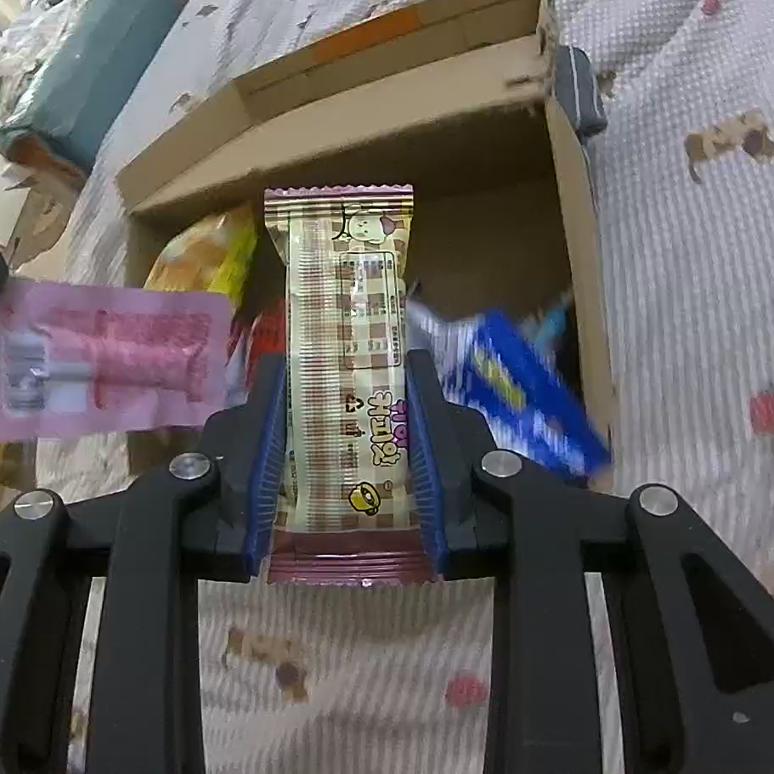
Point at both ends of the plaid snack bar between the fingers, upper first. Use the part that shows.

344,187 and 350,582

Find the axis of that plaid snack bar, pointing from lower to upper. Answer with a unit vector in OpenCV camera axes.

[-0.04, -0.99, 0.15]

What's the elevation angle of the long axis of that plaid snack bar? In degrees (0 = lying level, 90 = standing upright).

7°

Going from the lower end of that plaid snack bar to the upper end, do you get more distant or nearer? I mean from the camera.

More distant

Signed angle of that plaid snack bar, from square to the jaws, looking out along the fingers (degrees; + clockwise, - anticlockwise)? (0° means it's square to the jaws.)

-1

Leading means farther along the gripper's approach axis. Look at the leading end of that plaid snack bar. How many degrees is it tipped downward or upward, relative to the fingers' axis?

49° upward

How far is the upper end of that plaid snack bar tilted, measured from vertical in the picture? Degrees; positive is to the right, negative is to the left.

-1

